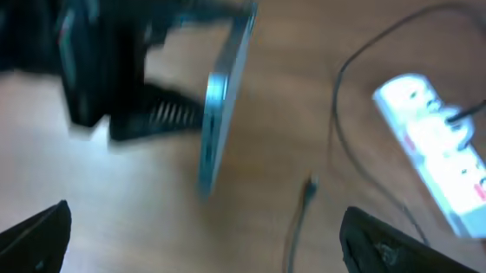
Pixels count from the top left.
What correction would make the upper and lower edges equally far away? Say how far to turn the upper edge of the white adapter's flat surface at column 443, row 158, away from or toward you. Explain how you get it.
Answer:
Normal (right, down, forward): x=0.07, y=-0.22, z=-0.97
Result: turn it 12° toward me
